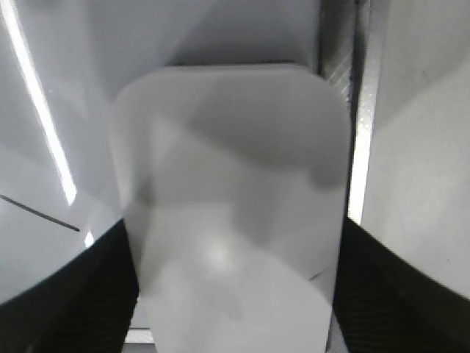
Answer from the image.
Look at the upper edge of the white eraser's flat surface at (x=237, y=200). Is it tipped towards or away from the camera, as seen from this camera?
towards
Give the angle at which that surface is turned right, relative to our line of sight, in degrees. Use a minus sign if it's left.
-3
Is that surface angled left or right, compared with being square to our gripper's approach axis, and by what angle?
4 degrees left
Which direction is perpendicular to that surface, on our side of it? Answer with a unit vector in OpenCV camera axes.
(-0.05, 0.42, -0.90)
